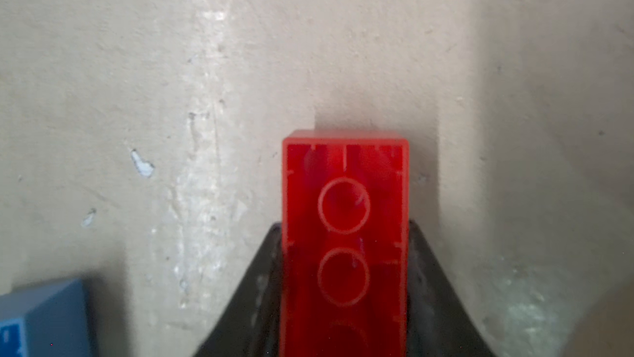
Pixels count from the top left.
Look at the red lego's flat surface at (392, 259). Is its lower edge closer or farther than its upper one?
farther

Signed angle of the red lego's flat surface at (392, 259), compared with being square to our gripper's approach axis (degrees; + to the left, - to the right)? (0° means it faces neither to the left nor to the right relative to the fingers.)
1

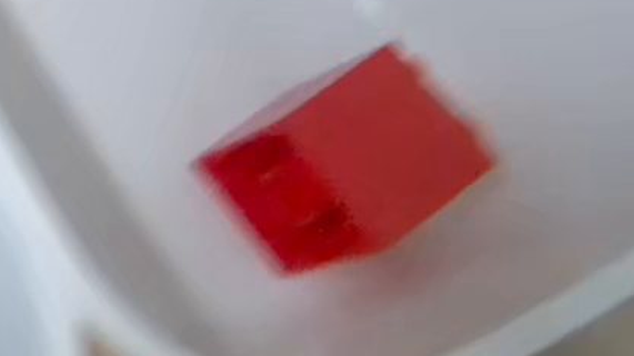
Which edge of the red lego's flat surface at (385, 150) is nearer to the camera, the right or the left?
left

